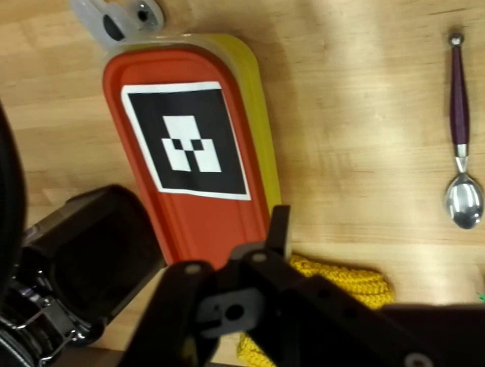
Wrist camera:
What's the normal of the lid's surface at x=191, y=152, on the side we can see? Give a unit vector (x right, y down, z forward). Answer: (-0.46, 0.50, -0.73)
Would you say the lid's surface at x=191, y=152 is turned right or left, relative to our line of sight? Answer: left
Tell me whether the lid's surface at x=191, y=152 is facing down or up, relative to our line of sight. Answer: down
